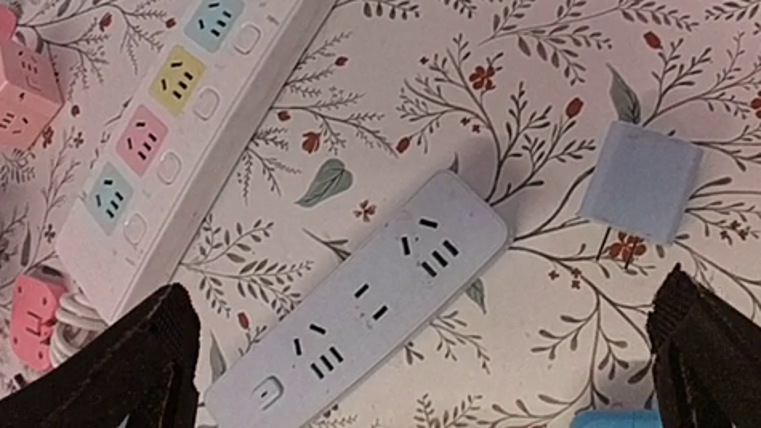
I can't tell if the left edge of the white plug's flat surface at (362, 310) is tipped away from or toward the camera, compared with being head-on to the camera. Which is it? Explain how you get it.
Normal (right, down, forward): x=-0.38, y=-0.11, z=-0.92
Result: away from the camera

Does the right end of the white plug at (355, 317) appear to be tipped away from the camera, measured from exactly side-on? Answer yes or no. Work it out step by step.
Ends: right (480, 199); left (222, 427)
Axis, left to right (right, down, forward): x=0.70, y=-0.69, z=-0.21
Result: no

